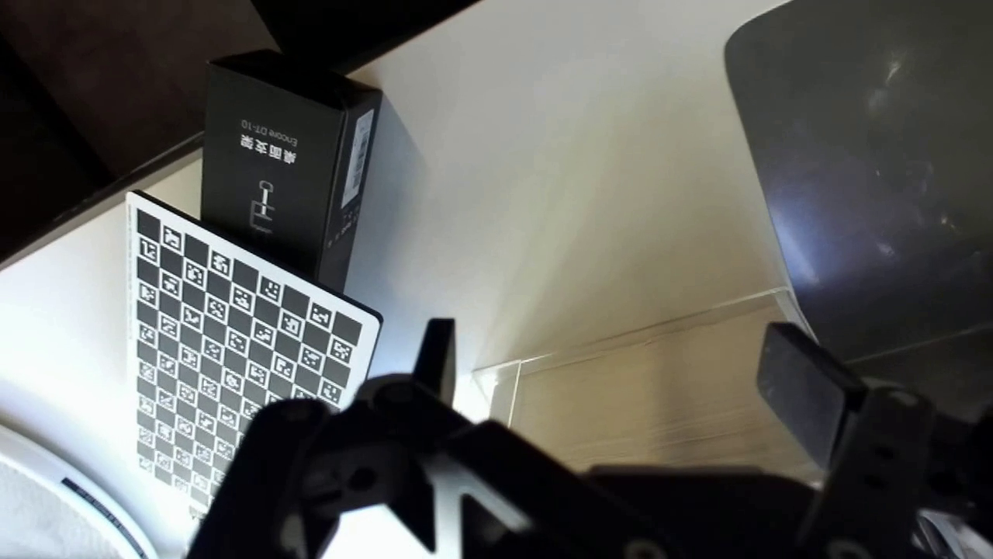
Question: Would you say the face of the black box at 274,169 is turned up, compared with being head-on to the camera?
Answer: No.

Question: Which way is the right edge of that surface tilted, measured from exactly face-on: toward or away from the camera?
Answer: Toward the camera.

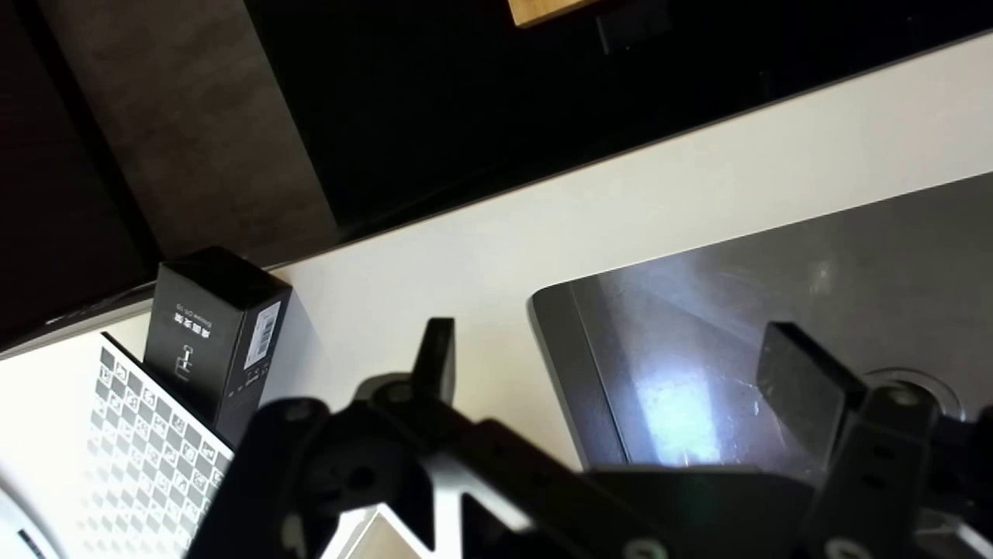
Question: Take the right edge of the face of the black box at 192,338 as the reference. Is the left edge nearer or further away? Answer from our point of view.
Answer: Further away.

